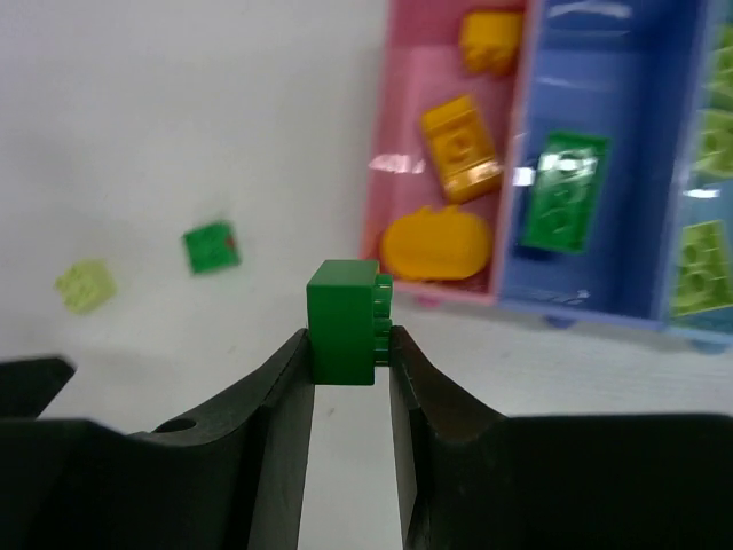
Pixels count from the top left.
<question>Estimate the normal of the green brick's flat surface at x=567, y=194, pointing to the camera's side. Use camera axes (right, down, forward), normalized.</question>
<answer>x=-0.21, y=0.06, z=-0.98</answer>
